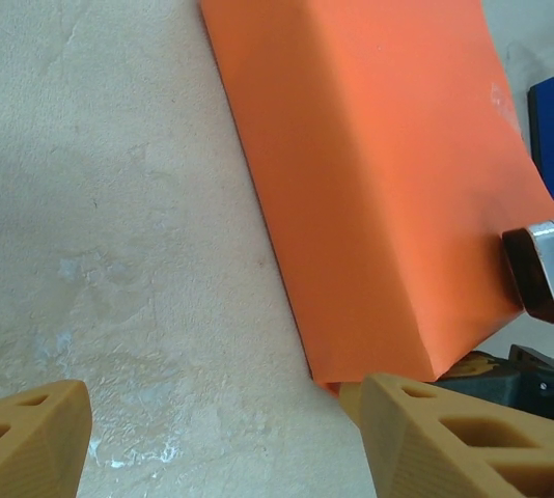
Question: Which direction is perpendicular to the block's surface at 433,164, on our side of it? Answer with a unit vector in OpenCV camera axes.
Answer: [0.60, -0.20, -0.78]

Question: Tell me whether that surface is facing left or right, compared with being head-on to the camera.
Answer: Right

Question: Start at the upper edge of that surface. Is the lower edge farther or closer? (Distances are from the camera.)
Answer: Closer

